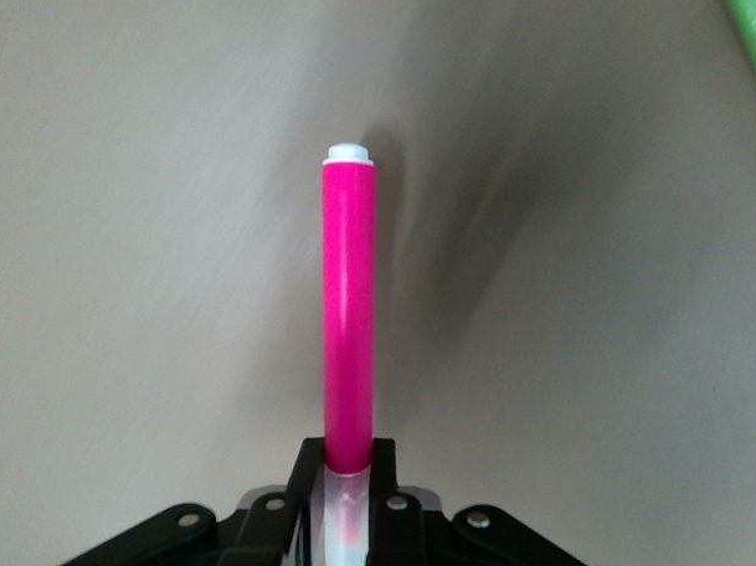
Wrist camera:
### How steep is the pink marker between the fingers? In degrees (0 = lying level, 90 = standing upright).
3 deg

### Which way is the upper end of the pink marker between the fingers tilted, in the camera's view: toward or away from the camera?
toward

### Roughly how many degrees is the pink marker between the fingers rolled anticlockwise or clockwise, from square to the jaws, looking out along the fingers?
clockwise by 2 deg

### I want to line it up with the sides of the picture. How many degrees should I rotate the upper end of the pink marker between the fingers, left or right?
0 deg

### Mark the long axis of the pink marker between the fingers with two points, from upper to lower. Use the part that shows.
x=350, y=144 and x=348, y=473

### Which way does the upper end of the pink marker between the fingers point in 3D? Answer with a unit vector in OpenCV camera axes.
x=0.02, y=-0.98, z=-0.21

